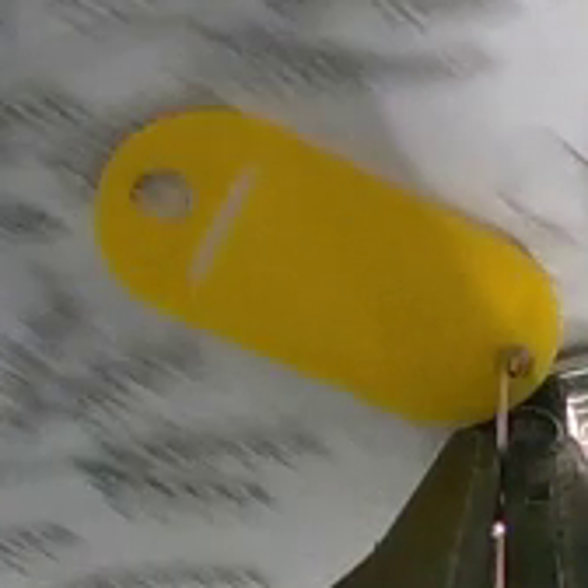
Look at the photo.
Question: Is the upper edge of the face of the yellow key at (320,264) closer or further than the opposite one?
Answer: closer

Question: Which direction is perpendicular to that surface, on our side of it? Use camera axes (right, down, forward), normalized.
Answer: (-0.02, 0.46, -0.89)

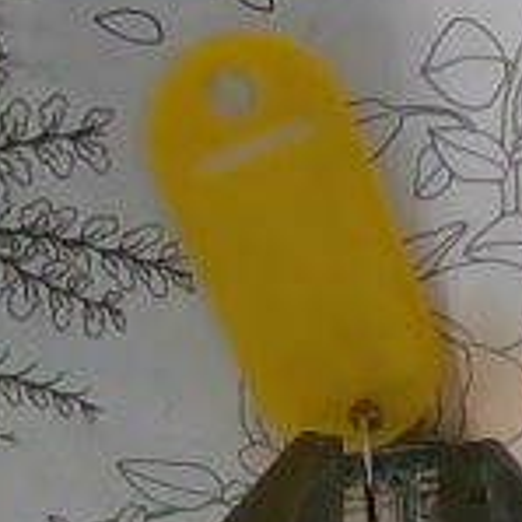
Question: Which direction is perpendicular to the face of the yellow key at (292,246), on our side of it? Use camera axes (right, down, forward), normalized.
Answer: (-0.04, 0.23, -0.97)

